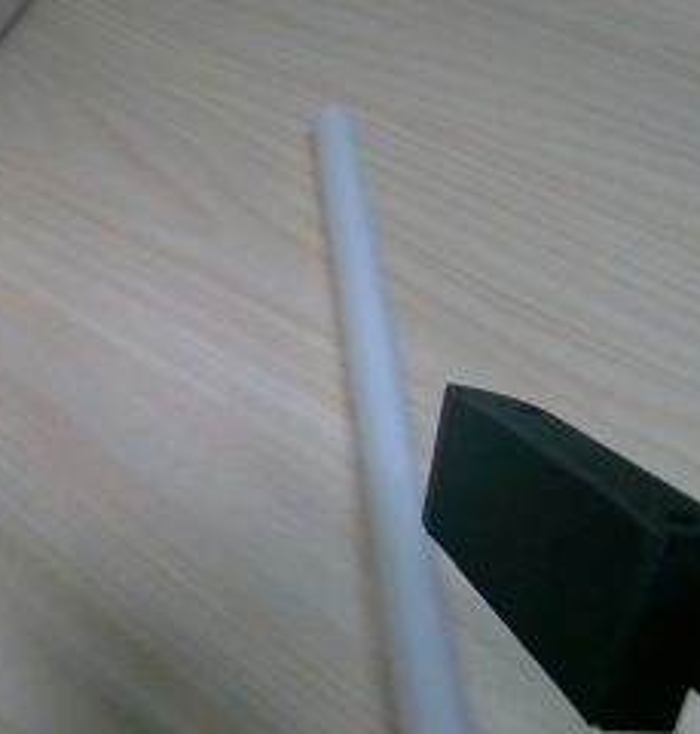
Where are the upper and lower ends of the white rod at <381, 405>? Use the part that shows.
<329, 107> and <436, 733>
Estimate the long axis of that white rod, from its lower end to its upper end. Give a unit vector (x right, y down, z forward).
(-0.12, -0.87, 0.47)
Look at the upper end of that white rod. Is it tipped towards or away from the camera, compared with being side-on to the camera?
Away
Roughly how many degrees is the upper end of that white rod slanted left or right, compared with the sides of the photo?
Left by 10 degrees
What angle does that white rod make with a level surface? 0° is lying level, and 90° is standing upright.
2 degrees
